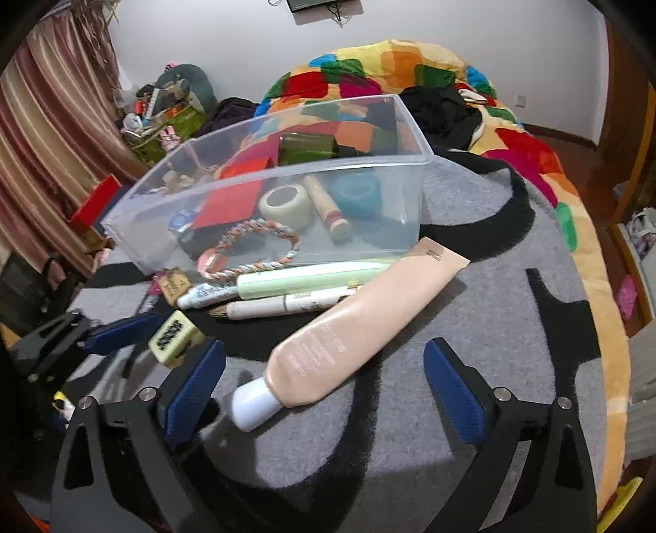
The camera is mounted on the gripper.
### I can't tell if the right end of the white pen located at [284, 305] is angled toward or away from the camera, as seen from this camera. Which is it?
toward the camera

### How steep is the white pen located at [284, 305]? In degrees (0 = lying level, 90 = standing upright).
2 degrees

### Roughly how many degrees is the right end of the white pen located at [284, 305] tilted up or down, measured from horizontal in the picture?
8 degrees up

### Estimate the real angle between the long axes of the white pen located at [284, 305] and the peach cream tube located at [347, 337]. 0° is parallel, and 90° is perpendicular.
33 degrees

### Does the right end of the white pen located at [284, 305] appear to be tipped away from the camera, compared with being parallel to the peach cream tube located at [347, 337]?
no

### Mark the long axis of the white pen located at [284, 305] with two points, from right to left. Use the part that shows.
[357, 293] and [210, 315]

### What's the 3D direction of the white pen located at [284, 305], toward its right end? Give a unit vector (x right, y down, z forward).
(0.98, -0.17, -0.12)

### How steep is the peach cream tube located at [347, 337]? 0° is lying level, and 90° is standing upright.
2 degrees

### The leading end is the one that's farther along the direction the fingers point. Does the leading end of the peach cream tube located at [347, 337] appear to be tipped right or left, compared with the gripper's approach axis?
right

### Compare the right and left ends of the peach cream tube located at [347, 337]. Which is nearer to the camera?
the left end

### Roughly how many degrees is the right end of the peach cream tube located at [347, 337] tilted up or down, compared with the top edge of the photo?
38 degrees up

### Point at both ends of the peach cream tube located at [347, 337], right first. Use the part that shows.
[454, 243] and [230, 419]

